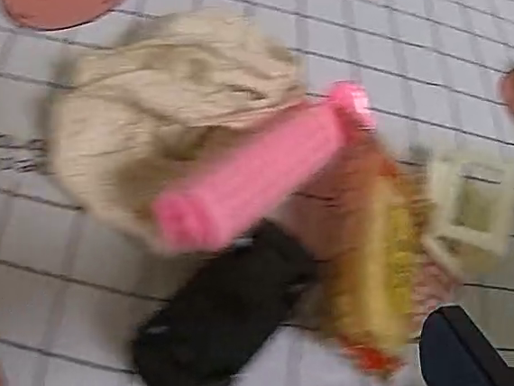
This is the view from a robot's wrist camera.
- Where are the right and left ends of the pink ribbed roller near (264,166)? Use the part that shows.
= (366,93) and (161,239)
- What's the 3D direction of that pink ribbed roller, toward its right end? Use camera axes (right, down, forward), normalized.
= (0.58, -0.44, 0.69)
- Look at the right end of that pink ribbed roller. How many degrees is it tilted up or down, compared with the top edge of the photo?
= 35° up
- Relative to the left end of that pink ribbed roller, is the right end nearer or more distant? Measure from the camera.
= More distant
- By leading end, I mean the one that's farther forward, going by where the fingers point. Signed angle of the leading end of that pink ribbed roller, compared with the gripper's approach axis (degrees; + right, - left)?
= 42
